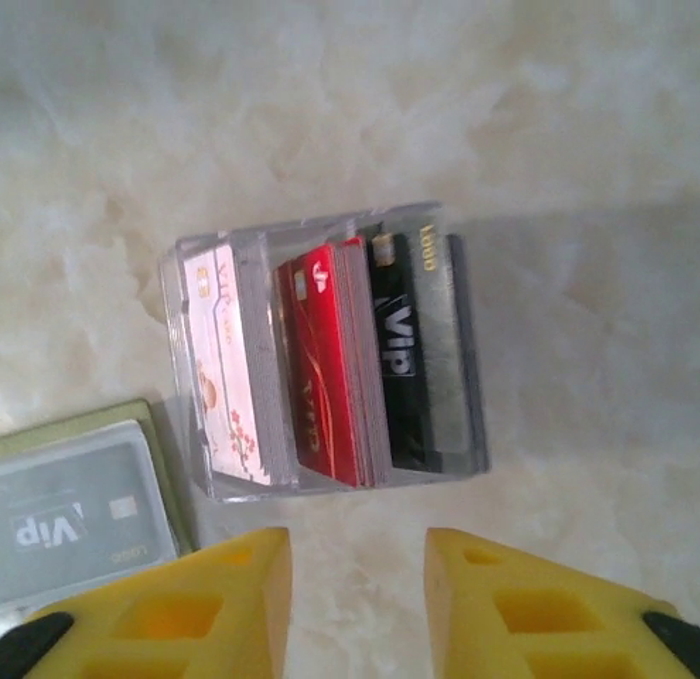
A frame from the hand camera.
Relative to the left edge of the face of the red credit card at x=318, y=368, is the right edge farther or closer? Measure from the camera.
closer
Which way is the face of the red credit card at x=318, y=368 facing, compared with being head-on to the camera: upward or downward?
down
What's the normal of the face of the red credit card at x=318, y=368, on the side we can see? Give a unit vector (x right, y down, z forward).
[-0.79, 0.12, -0.60]
